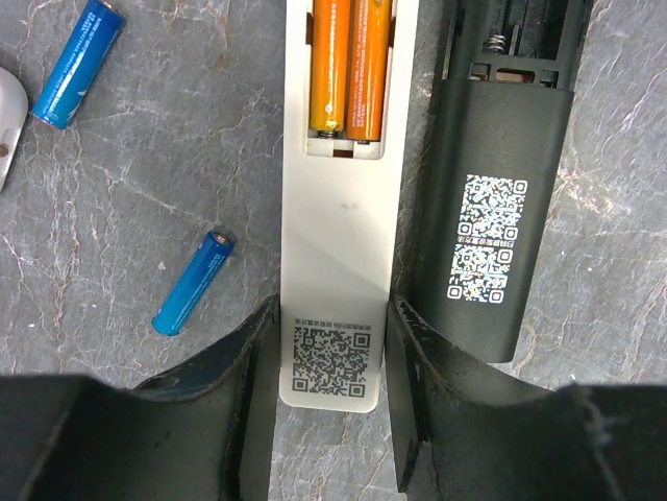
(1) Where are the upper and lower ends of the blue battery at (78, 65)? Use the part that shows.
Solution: (109, 5) and (47, 123)
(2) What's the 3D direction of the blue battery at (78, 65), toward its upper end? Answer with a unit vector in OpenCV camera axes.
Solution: (0.61, -0.75, -0.25)
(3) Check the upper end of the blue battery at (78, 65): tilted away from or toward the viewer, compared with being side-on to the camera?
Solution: Toward.
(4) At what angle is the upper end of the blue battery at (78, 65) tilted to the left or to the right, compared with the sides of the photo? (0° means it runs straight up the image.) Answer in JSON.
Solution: {"direction": "right", "degrees": 28}
